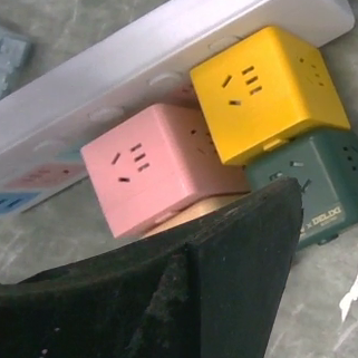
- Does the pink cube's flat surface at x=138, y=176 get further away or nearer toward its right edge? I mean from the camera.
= Nearer
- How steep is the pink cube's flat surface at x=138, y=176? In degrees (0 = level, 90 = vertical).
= 5 degrees
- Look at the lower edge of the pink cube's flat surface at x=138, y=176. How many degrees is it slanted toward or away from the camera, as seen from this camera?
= 0 degrees
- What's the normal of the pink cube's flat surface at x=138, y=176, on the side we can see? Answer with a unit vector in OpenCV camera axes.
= (-0.63, 0.00, -0.78)
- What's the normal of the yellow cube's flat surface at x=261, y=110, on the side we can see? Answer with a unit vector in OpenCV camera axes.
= (-0.64, 0.01, -0.77)
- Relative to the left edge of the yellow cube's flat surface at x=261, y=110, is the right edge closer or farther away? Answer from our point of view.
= Closer
